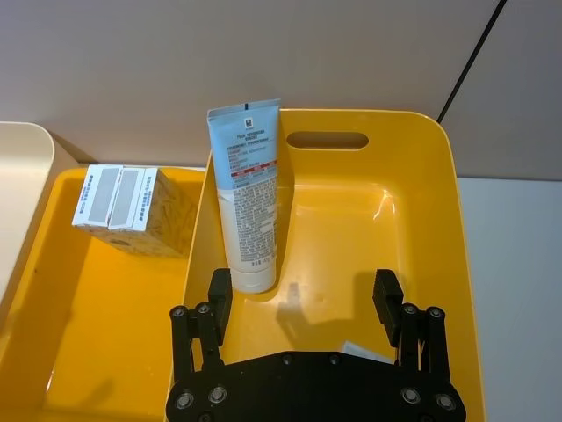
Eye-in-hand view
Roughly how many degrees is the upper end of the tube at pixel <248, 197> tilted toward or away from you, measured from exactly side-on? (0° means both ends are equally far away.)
18 degrees toward me
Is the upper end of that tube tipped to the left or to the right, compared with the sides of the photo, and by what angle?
3 degrees to the left
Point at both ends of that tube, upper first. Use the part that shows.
<243, 100> and <252, 292>
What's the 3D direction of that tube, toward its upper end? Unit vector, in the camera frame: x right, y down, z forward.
x=-0.01, y=-0.95, z=-0.32
